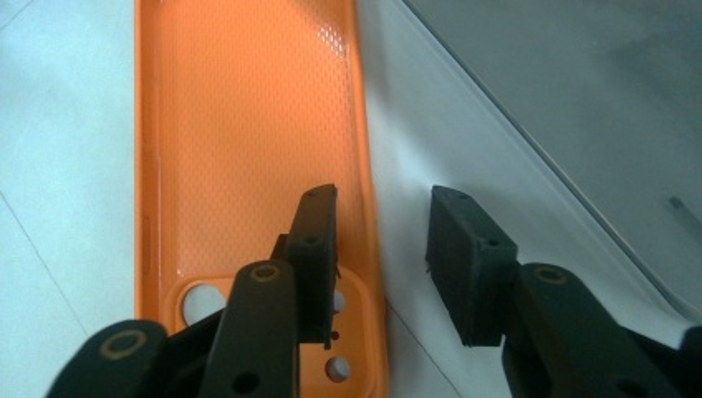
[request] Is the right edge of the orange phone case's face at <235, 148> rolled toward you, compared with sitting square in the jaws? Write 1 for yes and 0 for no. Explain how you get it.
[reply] Normal (right, down, forward): (-0.15, -0.09, -0.99)
Line between the fingertips: (1.00, 0.01, 0.01)
Result: 1
